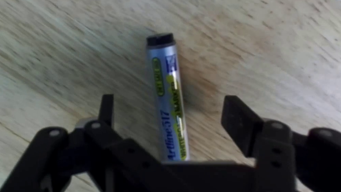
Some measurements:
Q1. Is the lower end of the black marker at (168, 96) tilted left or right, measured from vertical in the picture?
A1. right

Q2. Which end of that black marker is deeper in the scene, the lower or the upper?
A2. the lower end

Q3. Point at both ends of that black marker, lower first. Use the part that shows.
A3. (177, 161) and (159, 34)

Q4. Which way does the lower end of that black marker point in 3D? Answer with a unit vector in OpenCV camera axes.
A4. [0.12, 0.93, 0.34]

